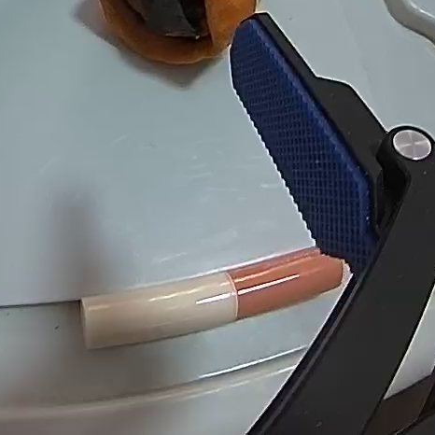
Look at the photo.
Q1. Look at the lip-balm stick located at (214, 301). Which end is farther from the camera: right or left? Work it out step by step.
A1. Ends: right (343, 260); left (82, 327)
Axis, left to right (right, down, forward): [0.95, -0.20, 0.23]
Result: the right end

